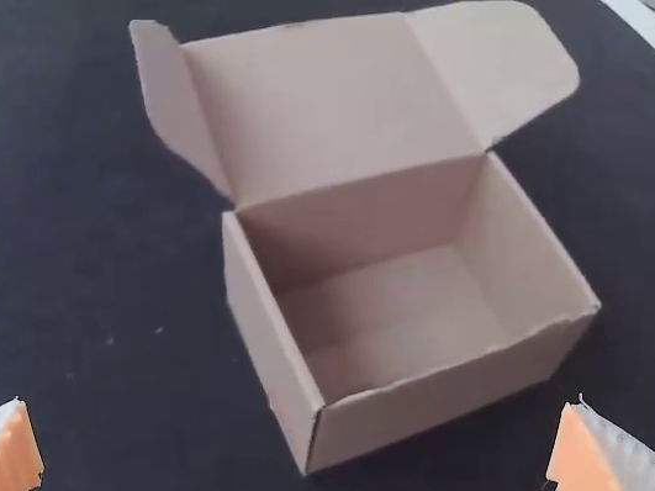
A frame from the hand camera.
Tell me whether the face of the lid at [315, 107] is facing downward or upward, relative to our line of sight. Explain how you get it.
Normal (right, down, forward): [0.22, -0.42, -0.88]
Result: up
